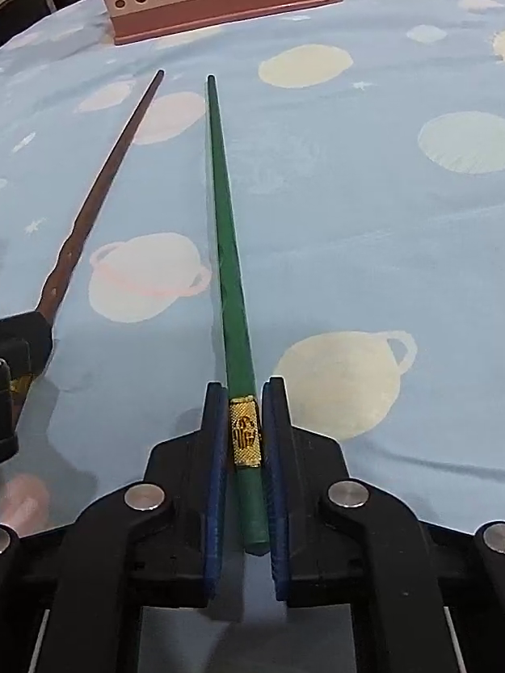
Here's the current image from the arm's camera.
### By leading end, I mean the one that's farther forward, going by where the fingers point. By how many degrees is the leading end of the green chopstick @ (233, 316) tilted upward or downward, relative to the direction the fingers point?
up by 29 degrees

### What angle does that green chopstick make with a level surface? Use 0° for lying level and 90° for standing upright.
2 degrees

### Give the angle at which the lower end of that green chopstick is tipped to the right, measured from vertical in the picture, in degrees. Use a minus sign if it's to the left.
6

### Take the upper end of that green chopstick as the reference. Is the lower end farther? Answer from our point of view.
nope

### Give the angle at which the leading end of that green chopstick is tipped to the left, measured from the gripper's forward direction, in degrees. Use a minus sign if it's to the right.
6

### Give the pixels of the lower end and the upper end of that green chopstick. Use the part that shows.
(258, 555) and (210, 75)

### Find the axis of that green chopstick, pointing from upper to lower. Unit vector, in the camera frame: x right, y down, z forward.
x=0.10, y=0.77, z=-0.63

